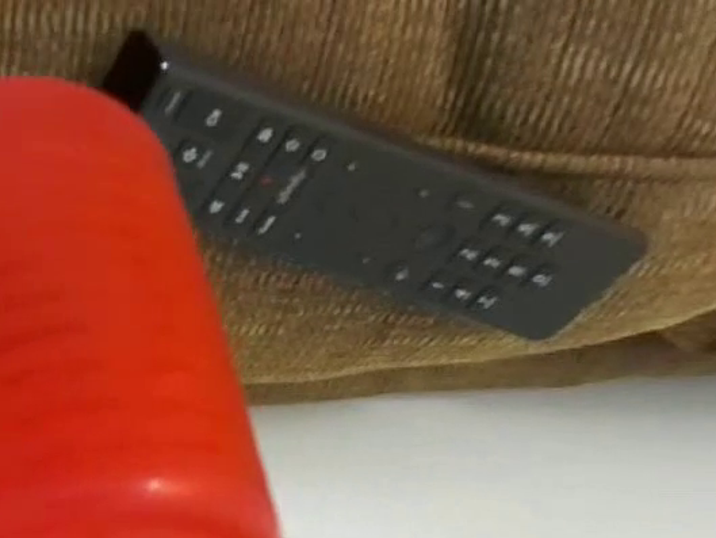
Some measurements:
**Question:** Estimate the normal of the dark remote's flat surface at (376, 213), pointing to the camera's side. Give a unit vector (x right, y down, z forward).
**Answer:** x=0.26, y=0.62, z=-0.74

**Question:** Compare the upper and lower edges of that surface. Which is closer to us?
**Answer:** upper

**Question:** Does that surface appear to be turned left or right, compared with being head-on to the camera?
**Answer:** right

